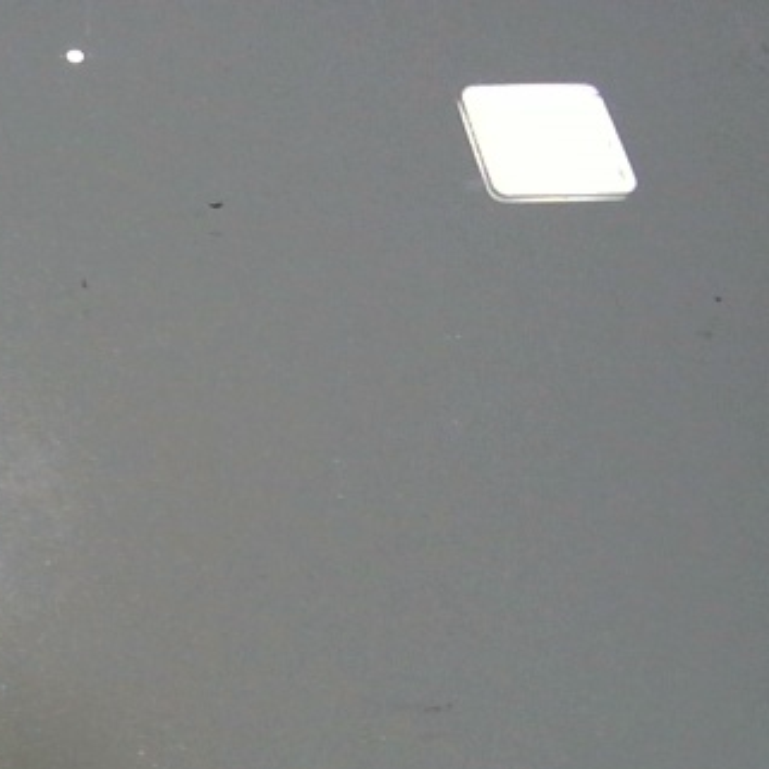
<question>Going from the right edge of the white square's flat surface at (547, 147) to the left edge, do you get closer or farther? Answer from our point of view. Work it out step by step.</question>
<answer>Normal (right, down, forward): x=0.33, y=-0.58, z=-0.74
Result: closer</answer>
